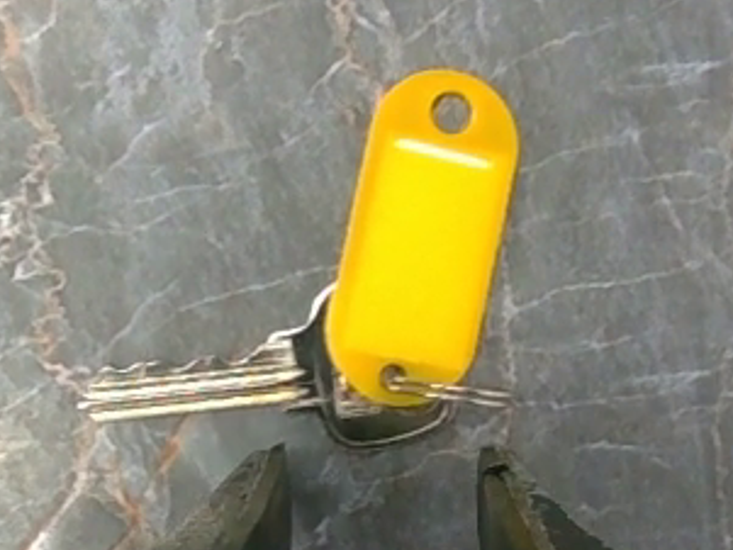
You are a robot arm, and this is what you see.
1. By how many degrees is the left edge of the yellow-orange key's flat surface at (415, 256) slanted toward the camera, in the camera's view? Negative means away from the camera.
5
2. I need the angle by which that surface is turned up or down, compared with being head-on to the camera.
2 deg down.
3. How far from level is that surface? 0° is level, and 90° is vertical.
6 deg.
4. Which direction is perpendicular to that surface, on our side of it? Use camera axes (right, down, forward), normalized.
[0.05, 0.05, -1.00]
